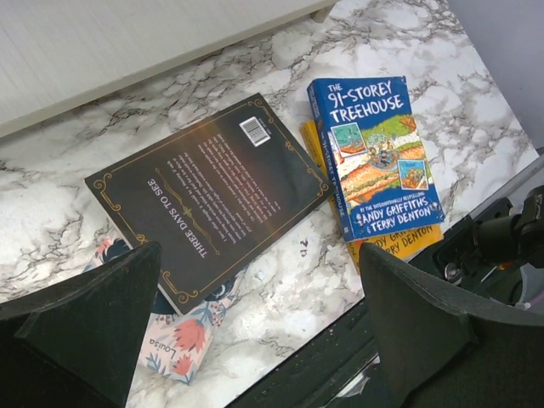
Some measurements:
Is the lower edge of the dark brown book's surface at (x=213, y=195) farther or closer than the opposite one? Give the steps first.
Normal (right, down, forward): [0.38, -0.28, -0.88]
Result: Closer
